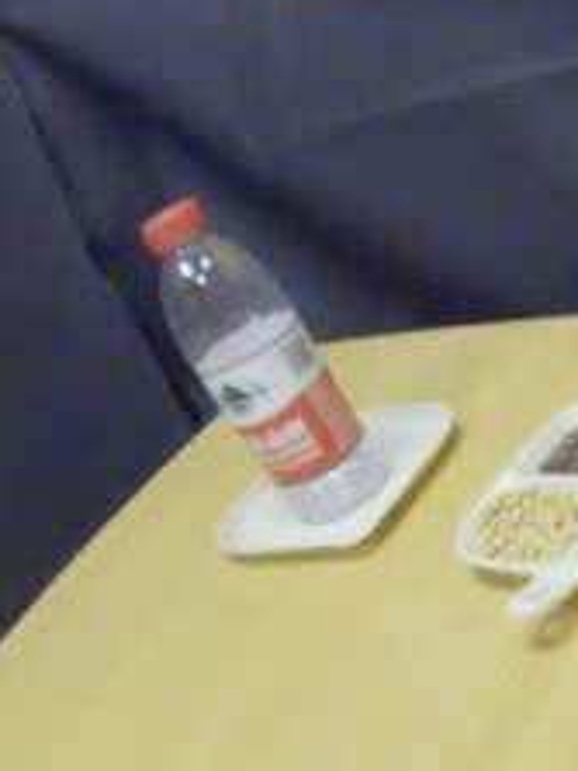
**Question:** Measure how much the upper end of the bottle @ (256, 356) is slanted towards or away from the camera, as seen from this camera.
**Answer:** 7° towards

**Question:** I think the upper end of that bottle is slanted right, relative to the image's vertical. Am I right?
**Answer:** No

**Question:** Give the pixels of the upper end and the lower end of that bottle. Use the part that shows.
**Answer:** (164, 208) and (359, 505)

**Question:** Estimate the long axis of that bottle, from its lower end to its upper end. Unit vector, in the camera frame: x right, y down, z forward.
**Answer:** (-0.53, -0.83, -0.16)

